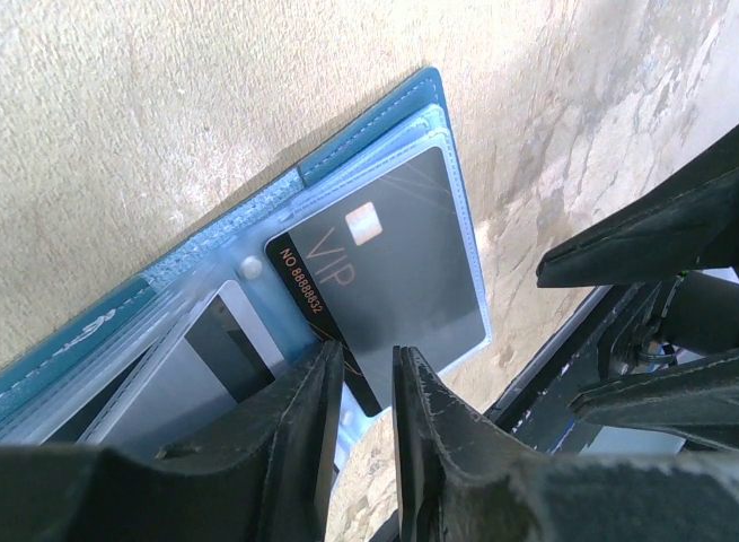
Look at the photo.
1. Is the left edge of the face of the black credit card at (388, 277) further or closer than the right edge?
Closer
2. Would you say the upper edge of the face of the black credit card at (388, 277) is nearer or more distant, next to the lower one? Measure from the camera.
Nearer
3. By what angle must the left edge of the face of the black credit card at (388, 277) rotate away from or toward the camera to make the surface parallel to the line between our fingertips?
Turn it 29 degrees away from the camera
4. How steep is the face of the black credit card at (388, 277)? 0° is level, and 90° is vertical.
16 degrees
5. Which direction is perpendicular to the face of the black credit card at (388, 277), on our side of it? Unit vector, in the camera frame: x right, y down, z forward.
x=0.46, y=0.47, z=-0.76
